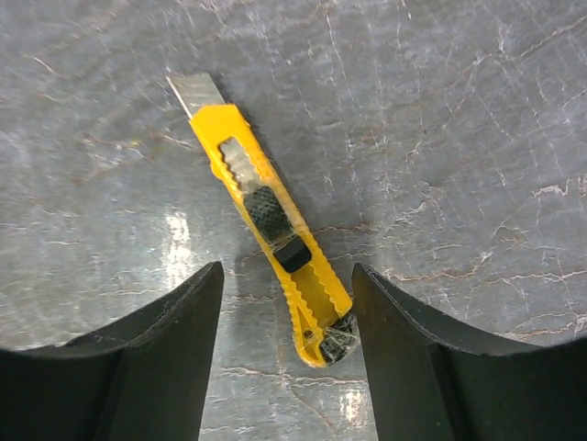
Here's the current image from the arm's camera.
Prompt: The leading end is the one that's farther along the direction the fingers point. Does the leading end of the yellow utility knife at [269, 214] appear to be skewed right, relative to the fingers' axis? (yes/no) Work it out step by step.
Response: Ends: upper [186, 68]; lower [348, 354]
Axis, lower to upper (right, down, forward): x=-0.50, y=-0.87, z=0.01
Fingers: x=-0.01, y=-0.76, z=0.65
Result: No.

